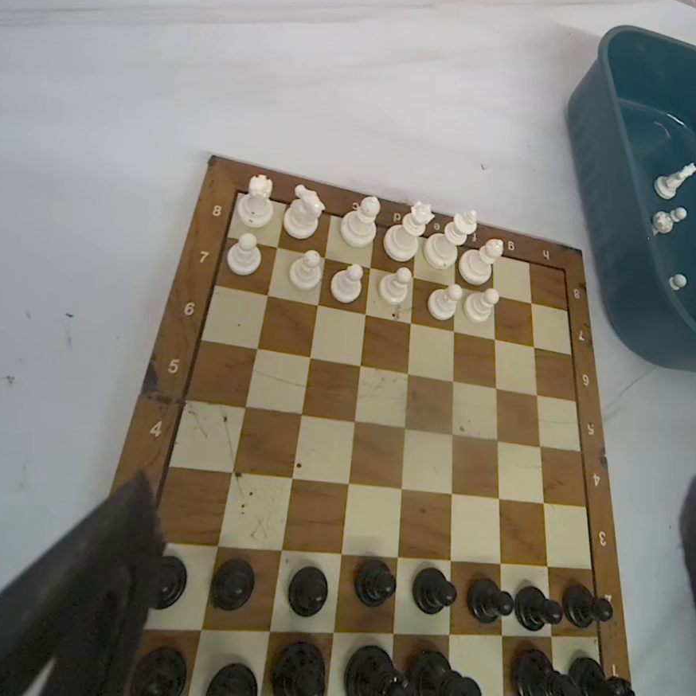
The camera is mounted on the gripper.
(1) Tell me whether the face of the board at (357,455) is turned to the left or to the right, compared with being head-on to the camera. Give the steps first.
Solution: Normal (right, down, forward): x=0.24, y=-0.28, z=-0.93
Result: Right.
